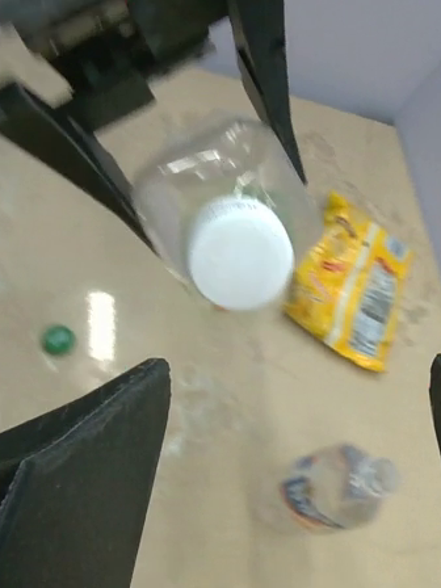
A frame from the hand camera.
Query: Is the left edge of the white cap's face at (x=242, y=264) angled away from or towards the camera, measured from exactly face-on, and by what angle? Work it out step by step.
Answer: Normal (right, down, forward): (0.07, 0.39, -0.92)
Result: towards the camera by 7 degrees
